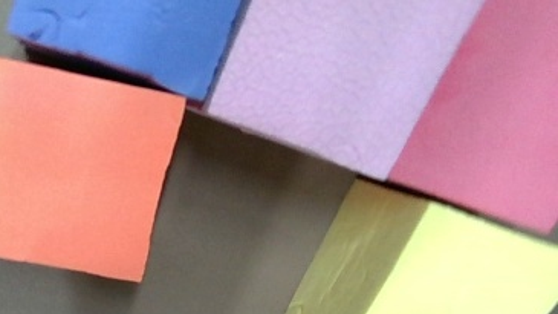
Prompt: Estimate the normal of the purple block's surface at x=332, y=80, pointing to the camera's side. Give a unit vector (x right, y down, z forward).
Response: x=0.26, y=0.16, z=-0.95

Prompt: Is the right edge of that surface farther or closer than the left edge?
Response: Farther.

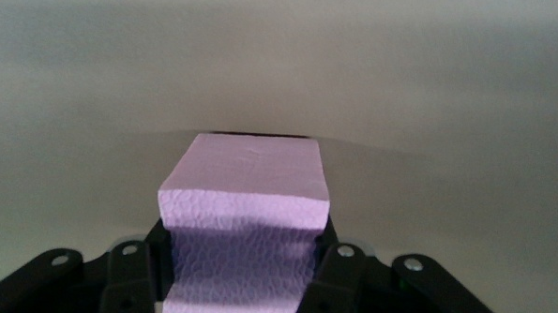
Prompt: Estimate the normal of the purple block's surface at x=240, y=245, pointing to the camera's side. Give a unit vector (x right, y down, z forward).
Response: x=-0.07, y=0.36, z=-0.93

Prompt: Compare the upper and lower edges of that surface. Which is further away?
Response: The lower edge.

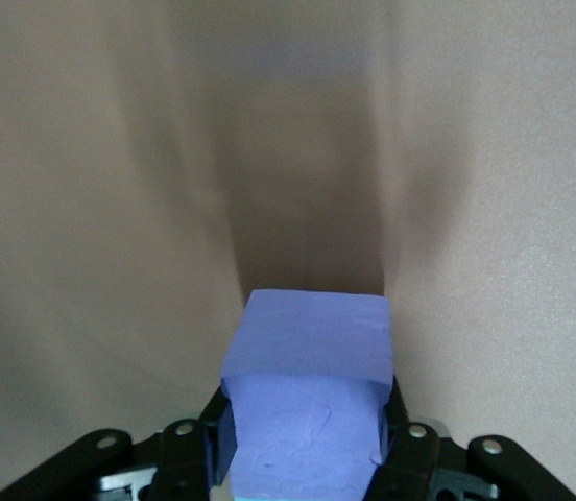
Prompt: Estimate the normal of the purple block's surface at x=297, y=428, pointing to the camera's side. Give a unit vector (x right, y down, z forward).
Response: x=-0.14, y=0.32, z=-0.94

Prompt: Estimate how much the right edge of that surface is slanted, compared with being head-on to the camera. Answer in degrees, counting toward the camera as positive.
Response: 8

